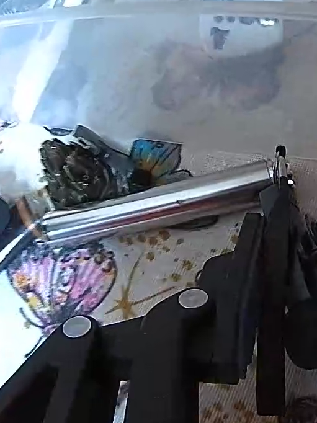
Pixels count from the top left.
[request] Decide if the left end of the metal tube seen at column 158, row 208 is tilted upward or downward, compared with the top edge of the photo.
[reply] Down
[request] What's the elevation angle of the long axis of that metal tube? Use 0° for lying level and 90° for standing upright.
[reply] 2°
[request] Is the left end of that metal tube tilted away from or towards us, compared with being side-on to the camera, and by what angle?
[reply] 21° away
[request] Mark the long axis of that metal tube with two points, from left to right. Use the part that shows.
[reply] column 39, row 235 and column 278, row 178
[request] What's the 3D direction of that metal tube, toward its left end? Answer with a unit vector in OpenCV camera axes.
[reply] x=-0.92, y=0.23, z=0.33
